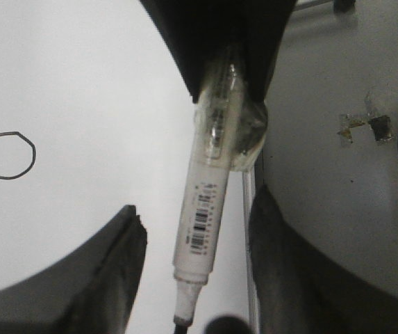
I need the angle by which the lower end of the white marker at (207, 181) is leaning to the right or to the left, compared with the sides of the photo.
left by 9°
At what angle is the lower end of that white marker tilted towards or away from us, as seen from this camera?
towards by 2°
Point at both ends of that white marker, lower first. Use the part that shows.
(186, 327) and (227, 46)
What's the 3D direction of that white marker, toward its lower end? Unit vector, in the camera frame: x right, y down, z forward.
[-0.15, 0.99, -0.06]
